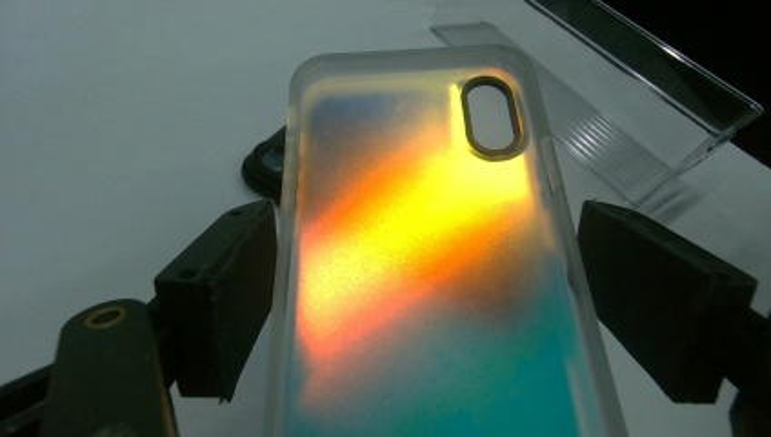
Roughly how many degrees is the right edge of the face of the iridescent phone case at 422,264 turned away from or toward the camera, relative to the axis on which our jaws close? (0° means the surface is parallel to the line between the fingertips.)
4° toward
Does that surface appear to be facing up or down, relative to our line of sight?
up
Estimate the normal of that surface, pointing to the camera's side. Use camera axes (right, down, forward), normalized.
x=-0.07, y=-0.40, z=-0.91
